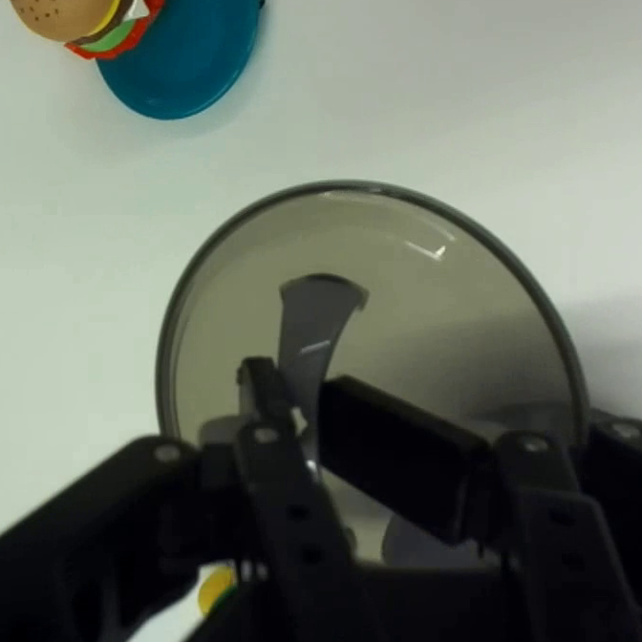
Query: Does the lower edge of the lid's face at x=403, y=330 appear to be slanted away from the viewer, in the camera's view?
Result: yes
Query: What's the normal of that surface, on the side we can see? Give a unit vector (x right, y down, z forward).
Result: [-0.18, 0.14, -0.97]
